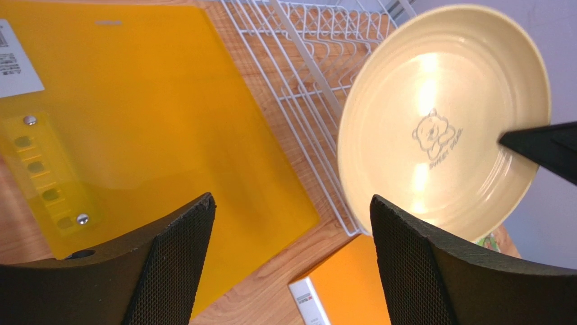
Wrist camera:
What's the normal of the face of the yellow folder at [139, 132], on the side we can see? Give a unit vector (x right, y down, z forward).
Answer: x=0.57, y=-0.37, z=-0.73
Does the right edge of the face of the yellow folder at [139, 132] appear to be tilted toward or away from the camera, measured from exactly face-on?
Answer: Away.
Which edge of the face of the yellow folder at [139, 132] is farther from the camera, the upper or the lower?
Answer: Upper.
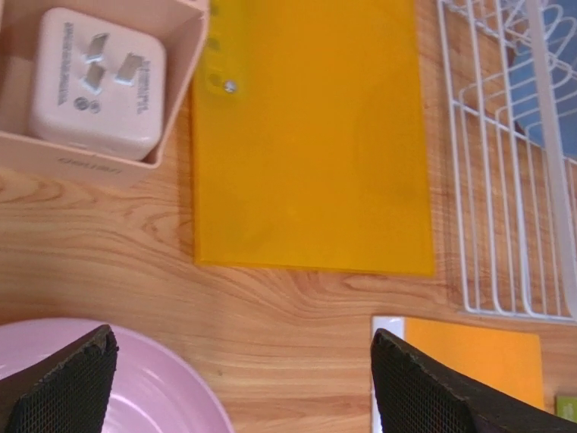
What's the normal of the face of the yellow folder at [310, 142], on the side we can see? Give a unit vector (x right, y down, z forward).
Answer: x=0.66, y=-0.19, z=-0.73
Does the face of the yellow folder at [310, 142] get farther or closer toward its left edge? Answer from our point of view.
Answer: Closer.
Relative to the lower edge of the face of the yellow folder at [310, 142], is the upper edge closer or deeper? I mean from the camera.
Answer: Deeper.
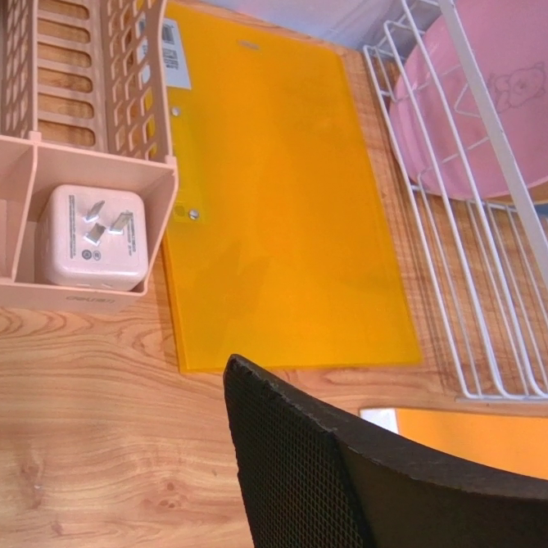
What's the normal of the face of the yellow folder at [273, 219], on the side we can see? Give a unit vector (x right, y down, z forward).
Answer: x=0.67, y=-0.32, z=-0.67
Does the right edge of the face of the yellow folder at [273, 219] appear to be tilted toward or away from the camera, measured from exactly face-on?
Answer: Away.
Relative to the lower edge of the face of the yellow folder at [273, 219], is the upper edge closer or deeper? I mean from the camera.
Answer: Deeper.
